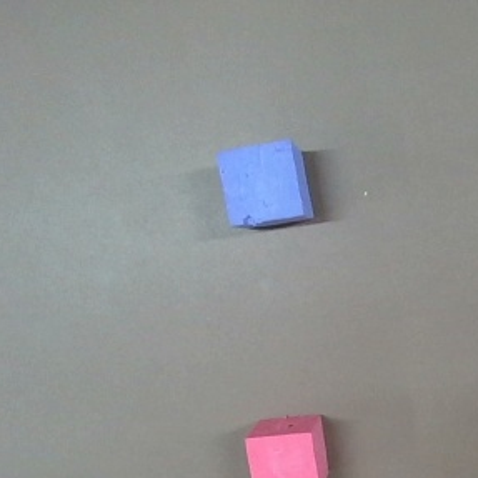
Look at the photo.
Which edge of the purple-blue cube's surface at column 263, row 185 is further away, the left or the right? left
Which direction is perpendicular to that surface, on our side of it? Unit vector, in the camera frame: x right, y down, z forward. [-0.21, 0.00, -0.98]
